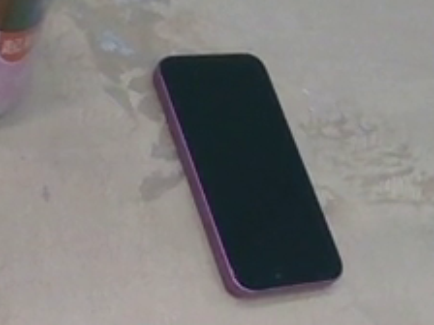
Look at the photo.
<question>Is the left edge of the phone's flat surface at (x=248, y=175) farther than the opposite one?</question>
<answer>no</answer>
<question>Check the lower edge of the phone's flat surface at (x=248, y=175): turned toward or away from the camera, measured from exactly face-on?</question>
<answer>toward the camera</answer>
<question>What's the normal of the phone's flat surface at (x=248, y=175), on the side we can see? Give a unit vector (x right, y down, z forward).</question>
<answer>x=0.45, y=-0.53, z=-0.72</answer>
